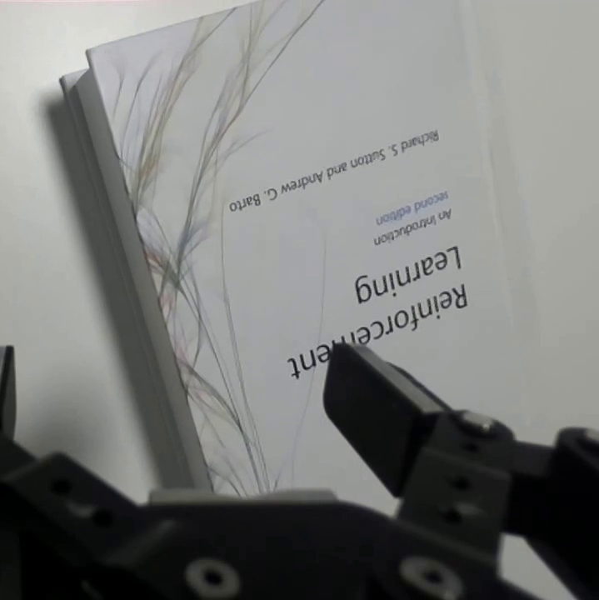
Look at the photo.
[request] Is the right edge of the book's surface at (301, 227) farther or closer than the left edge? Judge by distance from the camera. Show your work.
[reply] Normal (right, down, forward): x=0.61, y=0.12, z=-0.78
Result: Farther
